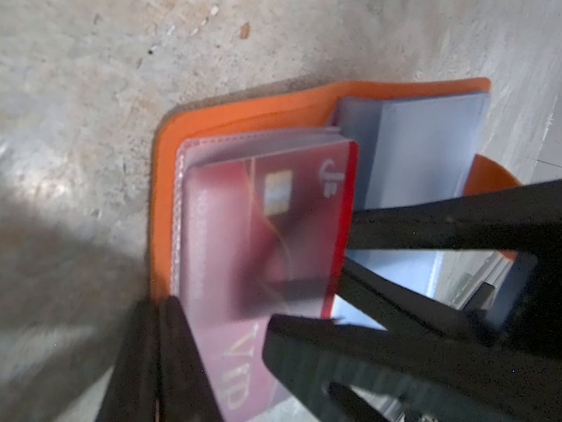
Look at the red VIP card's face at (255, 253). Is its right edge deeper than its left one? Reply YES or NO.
YES
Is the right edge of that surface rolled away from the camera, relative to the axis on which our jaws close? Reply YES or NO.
YES
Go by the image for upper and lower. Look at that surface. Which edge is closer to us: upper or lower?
Upper
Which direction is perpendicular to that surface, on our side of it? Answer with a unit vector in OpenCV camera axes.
[0.63, 0.42, -0.65]
